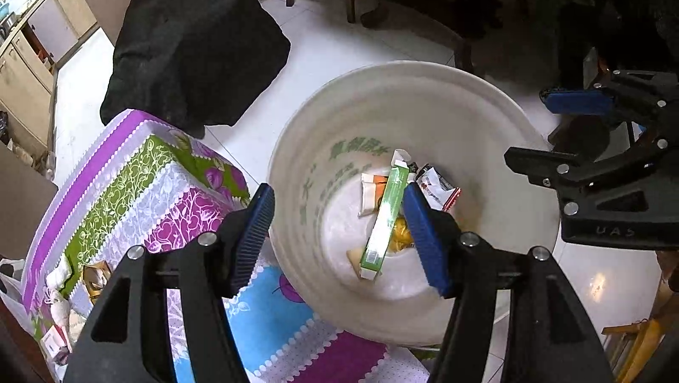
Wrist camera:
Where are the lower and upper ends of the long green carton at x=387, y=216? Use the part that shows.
x=368, y=280 and x=403, y=149
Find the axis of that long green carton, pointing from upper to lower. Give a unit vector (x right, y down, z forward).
x=-0.28, y=0.96, z=-0.09
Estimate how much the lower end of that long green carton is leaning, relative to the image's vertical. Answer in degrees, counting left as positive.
15
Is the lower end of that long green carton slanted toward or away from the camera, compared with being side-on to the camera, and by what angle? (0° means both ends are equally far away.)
toward by 3 deg
